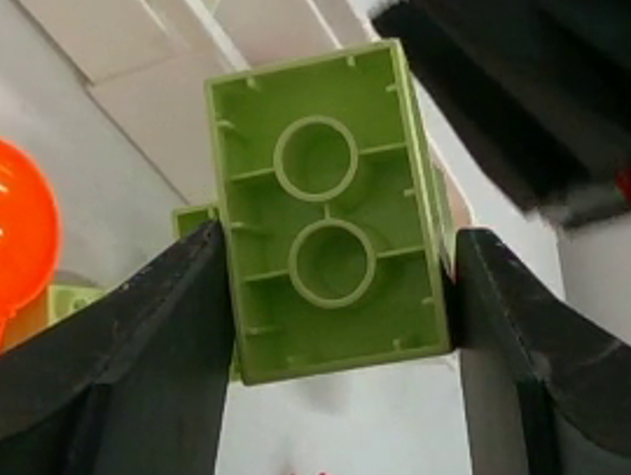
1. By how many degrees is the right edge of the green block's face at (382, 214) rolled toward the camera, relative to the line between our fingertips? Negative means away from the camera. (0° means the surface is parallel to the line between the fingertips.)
7
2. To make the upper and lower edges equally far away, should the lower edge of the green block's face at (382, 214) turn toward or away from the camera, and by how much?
Turn it 9° away from the camera.
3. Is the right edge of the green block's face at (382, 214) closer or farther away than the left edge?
Closer.
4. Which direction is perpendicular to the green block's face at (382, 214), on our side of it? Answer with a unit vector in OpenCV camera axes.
[-0.21, -0.13, -0.97]
